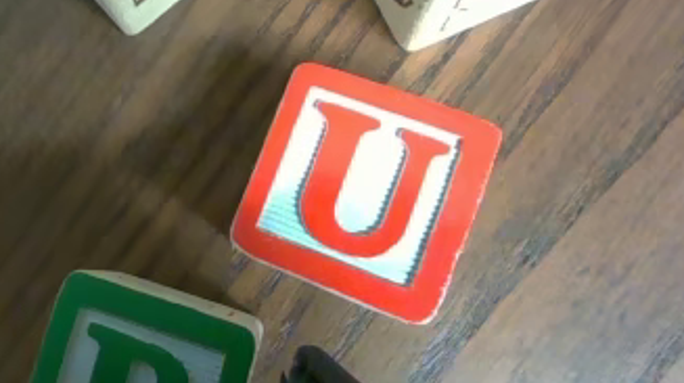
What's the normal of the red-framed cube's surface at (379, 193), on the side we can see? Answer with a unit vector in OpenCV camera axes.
(0.09, -0.12, -0.99)
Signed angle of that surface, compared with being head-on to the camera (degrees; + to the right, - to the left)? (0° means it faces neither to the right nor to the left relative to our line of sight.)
8
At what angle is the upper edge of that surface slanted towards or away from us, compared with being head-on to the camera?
Away by 7°.
